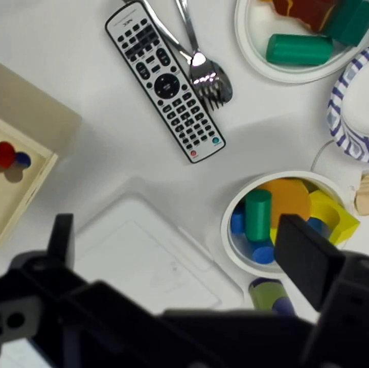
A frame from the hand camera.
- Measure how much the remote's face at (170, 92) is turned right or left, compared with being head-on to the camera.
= right by 5 deg
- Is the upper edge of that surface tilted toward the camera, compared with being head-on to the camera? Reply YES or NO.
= YES
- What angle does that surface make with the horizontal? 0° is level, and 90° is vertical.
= 1 deg
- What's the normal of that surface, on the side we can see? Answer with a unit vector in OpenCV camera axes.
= [0.11, 0.43, -0.90]
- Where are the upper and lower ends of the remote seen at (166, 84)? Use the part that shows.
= (120, 8) and (209, 156)
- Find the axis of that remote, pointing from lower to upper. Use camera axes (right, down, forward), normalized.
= [-0.48, -0.76, -0.42]
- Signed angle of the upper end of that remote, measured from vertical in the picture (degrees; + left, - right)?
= 31
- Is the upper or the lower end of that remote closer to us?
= upper
